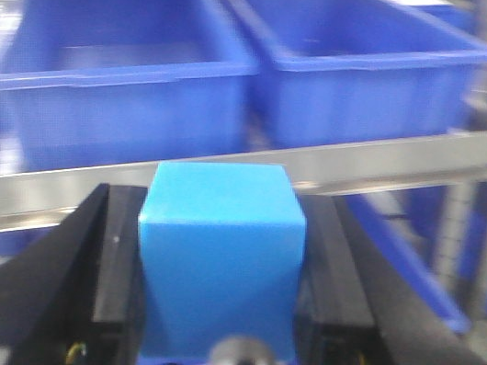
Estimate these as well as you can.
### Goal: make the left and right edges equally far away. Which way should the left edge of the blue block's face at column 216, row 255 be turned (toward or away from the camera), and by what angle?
Turn it away from the camera by 4 deg.

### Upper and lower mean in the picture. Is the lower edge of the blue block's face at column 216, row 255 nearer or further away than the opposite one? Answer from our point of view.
Further away.

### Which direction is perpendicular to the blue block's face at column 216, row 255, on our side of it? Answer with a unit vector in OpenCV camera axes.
(0.10, 0.48, -0.87)

